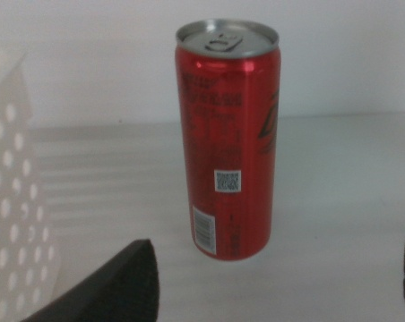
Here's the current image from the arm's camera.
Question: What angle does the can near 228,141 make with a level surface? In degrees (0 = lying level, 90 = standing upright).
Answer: 87°

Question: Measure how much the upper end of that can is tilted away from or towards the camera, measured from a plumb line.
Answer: 3° towards

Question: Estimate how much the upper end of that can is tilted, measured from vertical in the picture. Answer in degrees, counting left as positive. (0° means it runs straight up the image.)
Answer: 0

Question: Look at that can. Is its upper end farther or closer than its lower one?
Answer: Closer

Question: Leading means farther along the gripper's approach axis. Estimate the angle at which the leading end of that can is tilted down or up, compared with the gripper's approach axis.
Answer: 74° down

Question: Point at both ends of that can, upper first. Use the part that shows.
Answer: 227,19 and 229,260

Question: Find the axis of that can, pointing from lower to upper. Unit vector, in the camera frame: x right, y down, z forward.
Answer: x=-0.04, y=-0.80, z=-0.60

